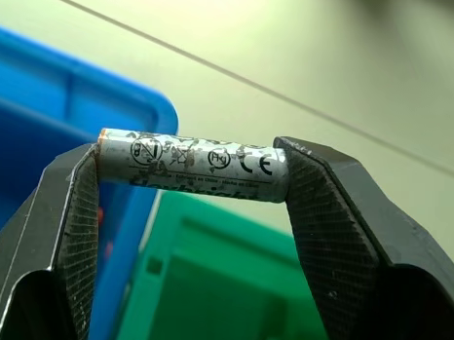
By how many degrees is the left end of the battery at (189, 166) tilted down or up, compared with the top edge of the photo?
8° up
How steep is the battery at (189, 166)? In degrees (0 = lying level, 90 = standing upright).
17°
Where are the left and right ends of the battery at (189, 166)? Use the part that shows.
(96, 152) and (288, 180)
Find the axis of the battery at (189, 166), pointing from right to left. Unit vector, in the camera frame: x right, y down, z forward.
(-0.98, -0.13, -0.12)
